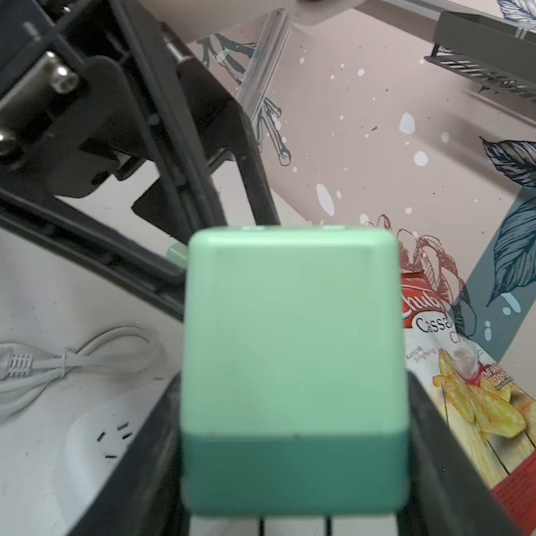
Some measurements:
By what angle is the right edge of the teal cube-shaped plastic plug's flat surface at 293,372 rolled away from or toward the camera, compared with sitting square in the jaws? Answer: away from the camera by 1°
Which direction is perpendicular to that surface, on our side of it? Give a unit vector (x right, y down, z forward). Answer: x=-0.03, y=0.06, z=-1.00
